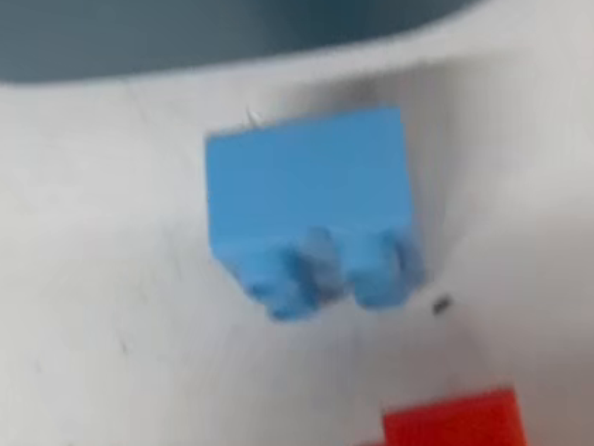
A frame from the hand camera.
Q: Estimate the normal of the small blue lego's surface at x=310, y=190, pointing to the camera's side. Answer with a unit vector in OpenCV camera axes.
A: x=-0.22, y=-0.29, z=-0.93
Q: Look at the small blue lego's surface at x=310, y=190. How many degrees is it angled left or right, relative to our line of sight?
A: Left by 13 degrees
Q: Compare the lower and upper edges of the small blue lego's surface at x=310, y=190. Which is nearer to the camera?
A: Lower
